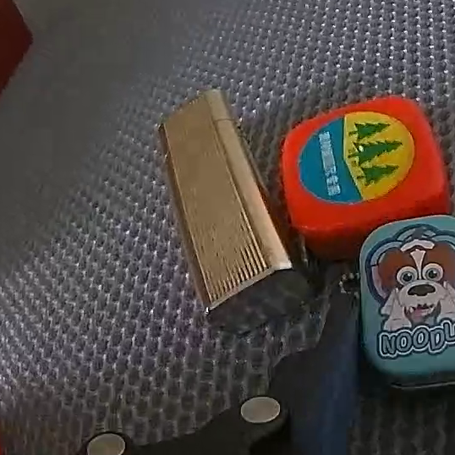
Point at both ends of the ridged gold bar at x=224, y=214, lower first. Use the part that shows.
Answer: x=267, y=330 and x=188, y=95
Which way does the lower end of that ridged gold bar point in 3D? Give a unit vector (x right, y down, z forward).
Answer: x=0.26, y=0.76, z=-0.59
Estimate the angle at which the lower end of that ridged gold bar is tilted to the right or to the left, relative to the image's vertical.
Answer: Right by 19 degrees.
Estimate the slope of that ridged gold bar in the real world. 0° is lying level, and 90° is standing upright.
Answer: 5 degrees.
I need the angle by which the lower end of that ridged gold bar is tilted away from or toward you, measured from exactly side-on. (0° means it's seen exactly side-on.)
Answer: Toward by 40 degrees.
